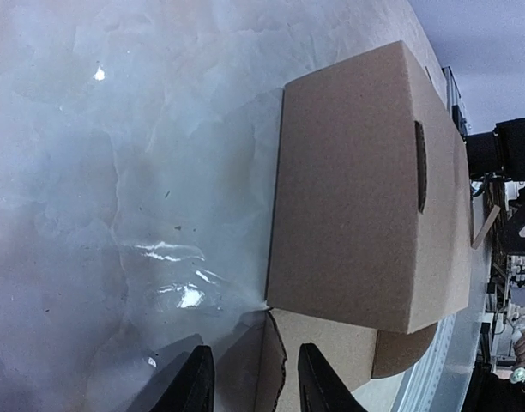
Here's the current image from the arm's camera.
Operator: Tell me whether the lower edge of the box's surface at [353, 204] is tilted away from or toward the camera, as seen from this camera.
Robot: toward the camera
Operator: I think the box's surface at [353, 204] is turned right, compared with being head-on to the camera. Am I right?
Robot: nope
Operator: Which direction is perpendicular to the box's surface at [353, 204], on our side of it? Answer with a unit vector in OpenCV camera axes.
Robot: [-0.70, -0.22, -0.68]
